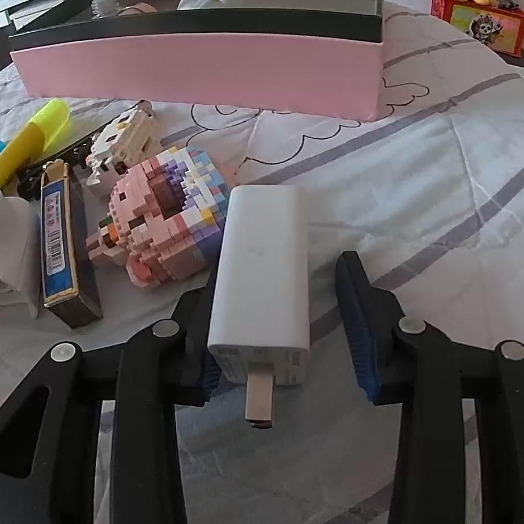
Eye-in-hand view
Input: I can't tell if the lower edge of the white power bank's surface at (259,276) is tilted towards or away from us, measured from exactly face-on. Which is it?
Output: Towards.
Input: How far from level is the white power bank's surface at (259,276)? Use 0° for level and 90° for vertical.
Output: 3 degrees.
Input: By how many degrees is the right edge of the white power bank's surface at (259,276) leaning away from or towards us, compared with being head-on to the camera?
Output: 5 degrees towards.
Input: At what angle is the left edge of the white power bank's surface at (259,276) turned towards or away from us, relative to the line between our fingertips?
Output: 1 degree away.
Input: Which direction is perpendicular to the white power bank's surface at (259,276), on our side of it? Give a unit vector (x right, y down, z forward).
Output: (-0.06, -0.57, -0.82)
